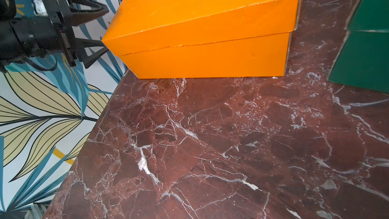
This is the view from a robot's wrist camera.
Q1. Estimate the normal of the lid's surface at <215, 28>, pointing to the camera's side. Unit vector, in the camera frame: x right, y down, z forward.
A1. [-0.32, 0.86, -0.40]

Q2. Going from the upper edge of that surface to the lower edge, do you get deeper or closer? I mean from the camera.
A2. Deeper

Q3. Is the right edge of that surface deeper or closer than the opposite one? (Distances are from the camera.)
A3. Closer

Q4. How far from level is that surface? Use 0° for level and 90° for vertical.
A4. 90°

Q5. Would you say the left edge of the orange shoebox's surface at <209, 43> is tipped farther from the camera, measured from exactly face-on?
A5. Yes

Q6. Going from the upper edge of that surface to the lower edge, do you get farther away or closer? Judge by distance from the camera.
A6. Farther away

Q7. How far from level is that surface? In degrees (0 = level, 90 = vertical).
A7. 88°

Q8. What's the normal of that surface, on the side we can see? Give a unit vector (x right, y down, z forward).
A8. [-0.30, 0.87, -0.38]

